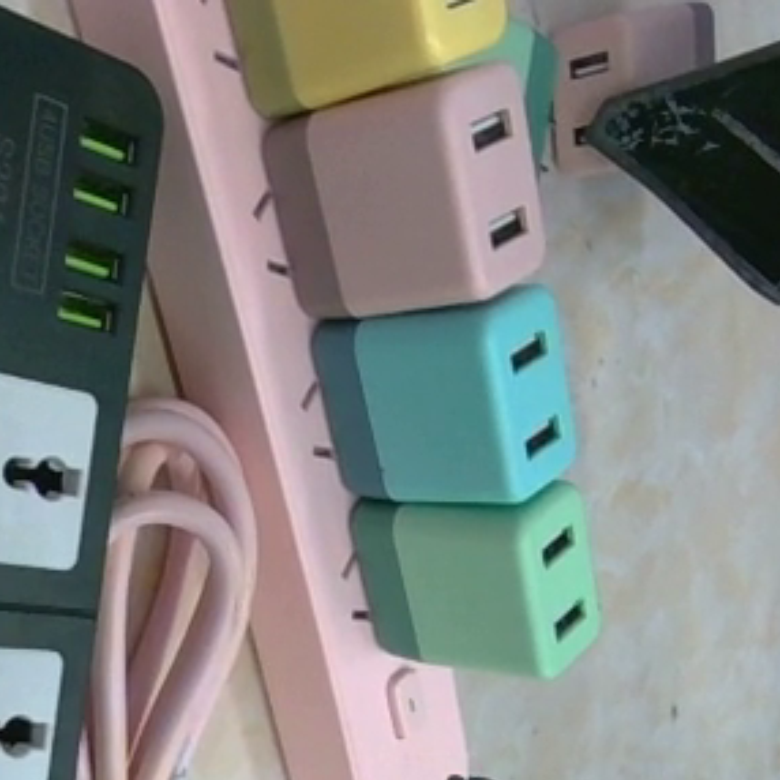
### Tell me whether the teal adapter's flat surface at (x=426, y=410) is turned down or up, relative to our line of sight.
Down.

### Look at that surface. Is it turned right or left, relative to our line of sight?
Left.

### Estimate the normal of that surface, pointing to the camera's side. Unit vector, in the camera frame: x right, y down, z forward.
(-0.57, 0.33, -0.75)

